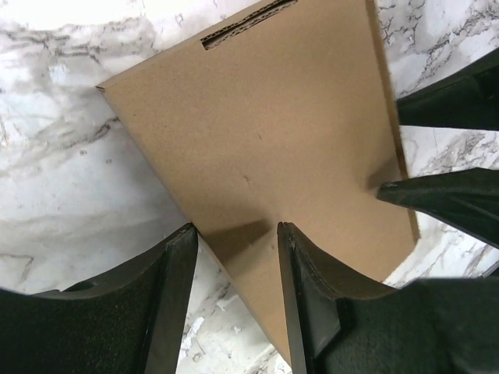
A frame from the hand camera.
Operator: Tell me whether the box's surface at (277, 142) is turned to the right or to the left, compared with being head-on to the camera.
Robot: To the right
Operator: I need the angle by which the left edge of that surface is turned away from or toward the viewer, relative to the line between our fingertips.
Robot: Toward the viewer by 29°
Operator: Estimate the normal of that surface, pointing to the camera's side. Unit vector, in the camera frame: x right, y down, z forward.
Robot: (0.49, 0.22, -0.84)
